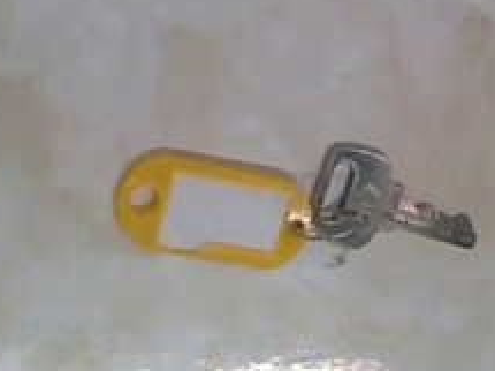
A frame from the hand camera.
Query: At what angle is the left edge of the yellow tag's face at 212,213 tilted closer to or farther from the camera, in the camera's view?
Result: closer to the camera by 22°
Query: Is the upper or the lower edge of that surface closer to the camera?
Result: the upper edge
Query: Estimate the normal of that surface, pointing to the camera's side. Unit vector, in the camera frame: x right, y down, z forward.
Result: [0.39, 0.23, -0.89]
